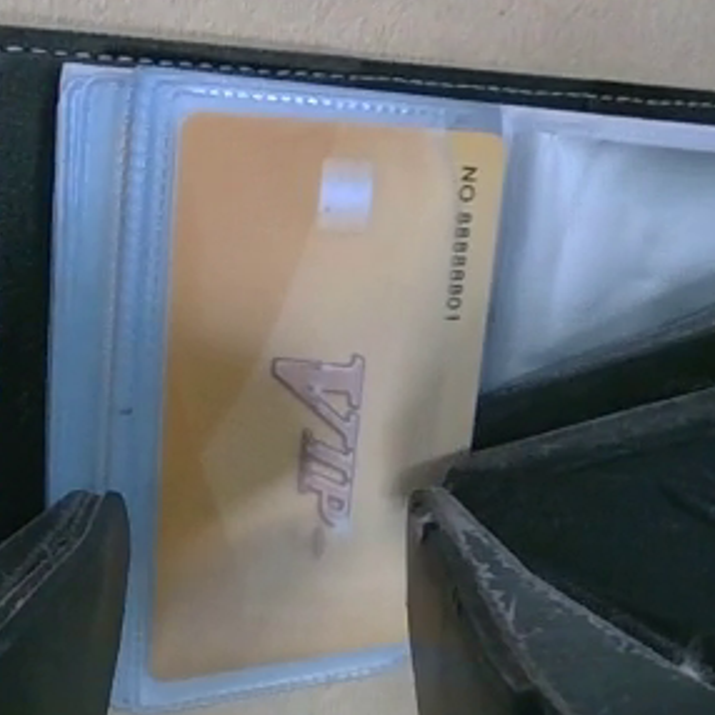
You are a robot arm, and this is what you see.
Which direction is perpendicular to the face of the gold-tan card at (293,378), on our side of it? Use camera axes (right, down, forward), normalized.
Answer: (0.48, 0.26, -0.84)
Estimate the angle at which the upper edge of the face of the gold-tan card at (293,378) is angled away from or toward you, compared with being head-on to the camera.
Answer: 18° toward
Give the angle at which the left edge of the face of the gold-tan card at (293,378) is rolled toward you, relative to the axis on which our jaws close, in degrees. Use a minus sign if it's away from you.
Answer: 26
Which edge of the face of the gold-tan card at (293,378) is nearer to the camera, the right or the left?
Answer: left
